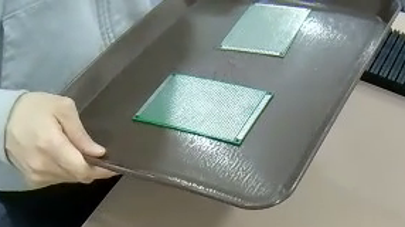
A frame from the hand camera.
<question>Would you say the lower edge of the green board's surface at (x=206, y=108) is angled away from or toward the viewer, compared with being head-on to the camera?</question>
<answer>toward the viewer</answer>
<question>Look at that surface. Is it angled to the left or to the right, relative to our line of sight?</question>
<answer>to the left</answer>
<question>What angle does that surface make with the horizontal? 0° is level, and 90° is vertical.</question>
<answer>10 deg</answer>
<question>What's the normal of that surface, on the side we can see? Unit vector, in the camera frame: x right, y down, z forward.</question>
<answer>x=-0.20, y=-0.76, z=-0.62</answer>
